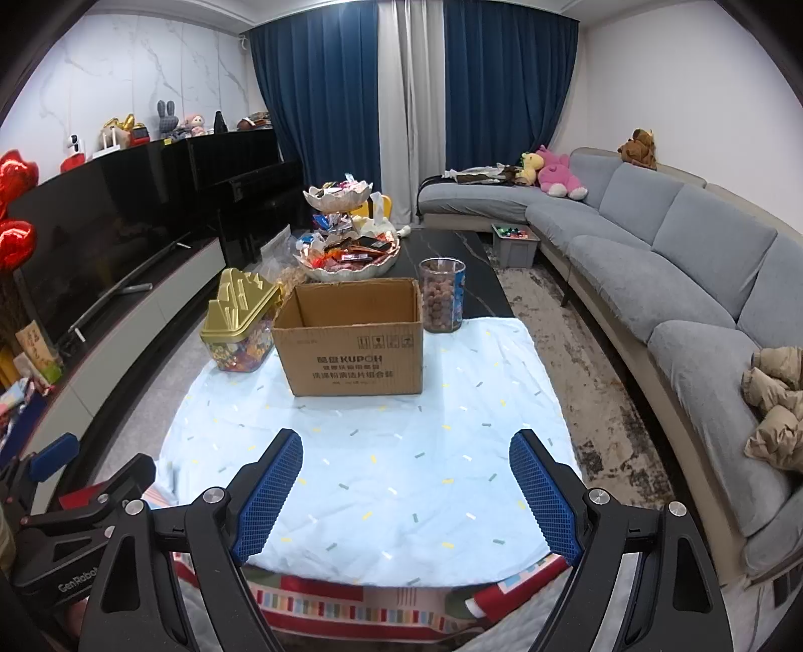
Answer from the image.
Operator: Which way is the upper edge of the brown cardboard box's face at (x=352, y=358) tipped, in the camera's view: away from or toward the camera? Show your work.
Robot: Normal (right, down, forward): x=0.01, y=0.58, z=-0.81
Result: toward the camera
